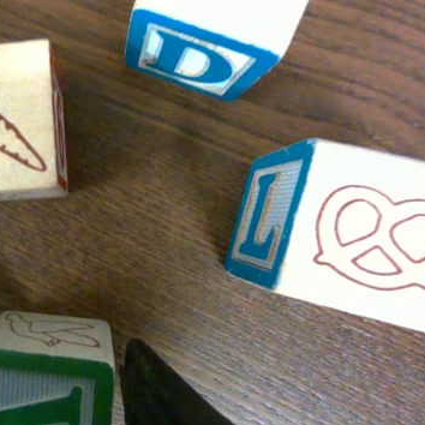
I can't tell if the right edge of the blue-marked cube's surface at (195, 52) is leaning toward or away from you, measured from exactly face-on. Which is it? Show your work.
Normal (right, down, forward): (-0.34, 0.92, -0.19)
Result: toward
